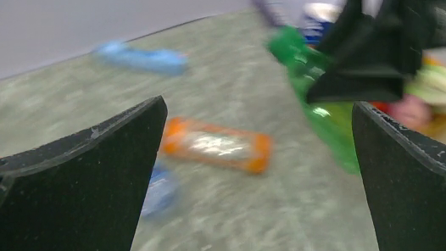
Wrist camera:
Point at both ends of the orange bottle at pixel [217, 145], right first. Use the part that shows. [270, 157] and [163, 133]
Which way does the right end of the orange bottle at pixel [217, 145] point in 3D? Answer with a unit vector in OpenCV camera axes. x=0.97, y=0.23, z=0.02
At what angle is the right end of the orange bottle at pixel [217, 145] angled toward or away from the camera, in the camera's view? away by 1 degree
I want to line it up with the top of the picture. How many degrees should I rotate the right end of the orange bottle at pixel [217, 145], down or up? turn it up by 12 degrees
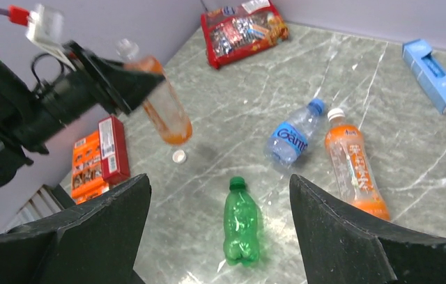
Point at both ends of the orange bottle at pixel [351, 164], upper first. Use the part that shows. [332, 109] and [372, 223]
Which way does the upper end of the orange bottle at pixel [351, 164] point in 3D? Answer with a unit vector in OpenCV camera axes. x=-0.05, y=-0.82, z=0.57
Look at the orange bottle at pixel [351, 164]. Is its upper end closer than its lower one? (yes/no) no
